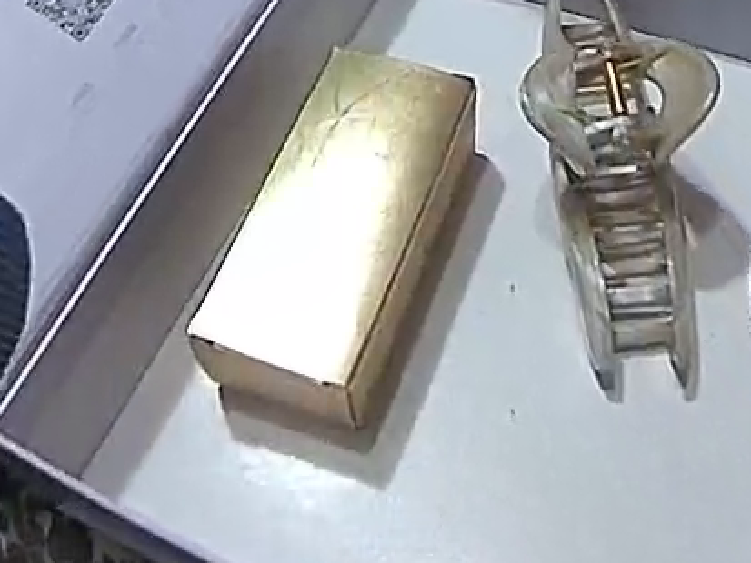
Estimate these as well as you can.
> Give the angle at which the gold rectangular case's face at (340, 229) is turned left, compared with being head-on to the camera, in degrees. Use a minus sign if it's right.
7
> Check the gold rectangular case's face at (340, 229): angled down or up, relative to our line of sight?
Up.
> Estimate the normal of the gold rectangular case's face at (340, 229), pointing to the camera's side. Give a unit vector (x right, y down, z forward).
(-0.08, -0.43, -0.90)
